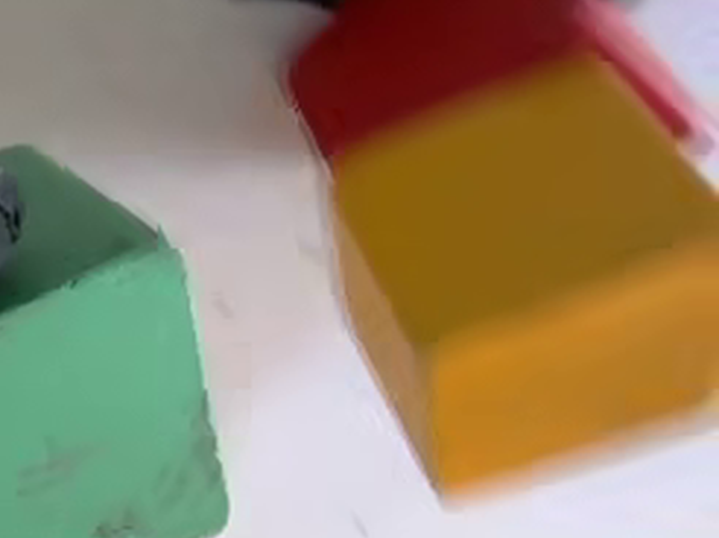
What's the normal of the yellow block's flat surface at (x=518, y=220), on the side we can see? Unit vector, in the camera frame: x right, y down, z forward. [-0.18, -0.63, -0.75]
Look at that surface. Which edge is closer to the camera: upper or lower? Lower.
